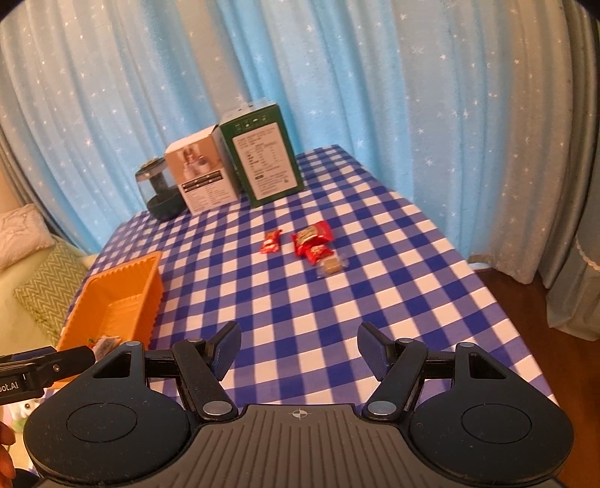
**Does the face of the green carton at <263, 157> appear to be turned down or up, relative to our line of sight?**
Down

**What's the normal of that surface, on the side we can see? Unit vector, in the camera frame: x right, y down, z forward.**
[0.19, 0.54, -0.82]

